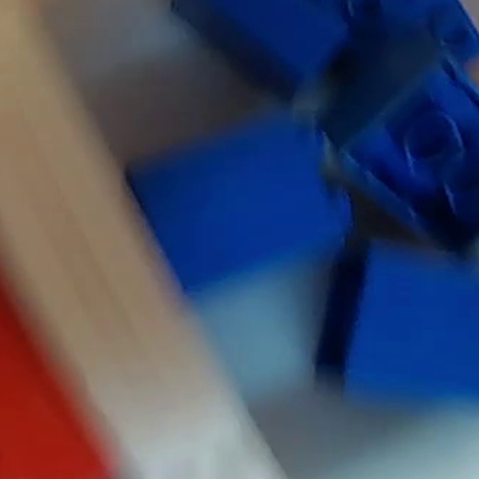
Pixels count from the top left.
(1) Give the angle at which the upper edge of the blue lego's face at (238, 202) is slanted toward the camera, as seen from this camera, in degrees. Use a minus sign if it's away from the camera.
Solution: -3
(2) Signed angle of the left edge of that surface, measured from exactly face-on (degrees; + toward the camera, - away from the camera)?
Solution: 5
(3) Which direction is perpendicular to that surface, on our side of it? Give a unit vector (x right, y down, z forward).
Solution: x=0.10, y=-0.02, z=-1.00
